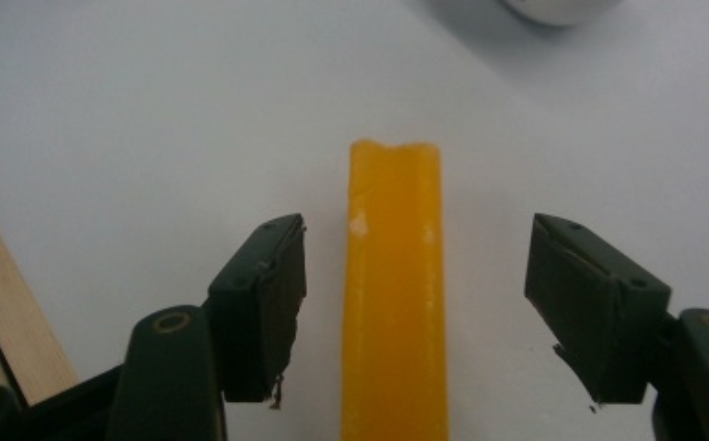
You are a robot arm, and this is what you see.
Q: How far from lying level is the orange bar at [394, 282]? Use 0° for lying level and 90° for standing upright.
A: 1 degree
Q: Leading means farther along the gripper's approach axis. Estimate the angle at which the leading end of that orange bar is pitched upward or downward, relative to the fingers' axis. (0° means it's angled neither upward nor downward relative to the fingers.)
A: 57 degrees up
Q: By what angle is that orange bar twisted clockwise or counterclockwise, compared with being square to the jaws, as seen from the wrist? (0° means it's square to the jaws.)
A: 1 degree CCW
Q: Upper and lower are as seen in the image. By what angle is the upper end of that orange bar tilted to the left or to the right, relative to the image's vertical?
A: 1 degree left
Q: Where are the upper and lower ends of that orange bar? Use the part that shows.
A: [393, 140] and [396, 440]
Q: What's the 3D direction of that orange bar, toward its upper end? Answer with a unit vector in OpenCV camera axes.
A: x=0.01, y=-0.97, z=0.26
